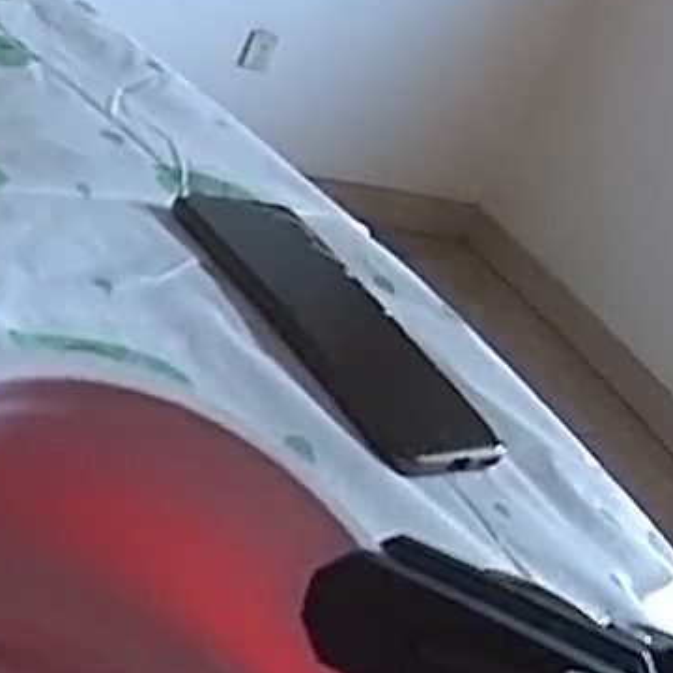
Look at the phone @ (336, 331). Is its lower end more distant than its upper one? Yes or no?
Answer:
no
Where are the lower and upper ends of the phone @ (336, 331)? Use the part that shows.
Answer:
(476, 484) and (186, 186)
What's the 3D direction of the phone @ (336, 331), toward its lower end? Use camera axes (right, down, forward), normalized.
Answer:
(0.65, 0.64, -0.41)
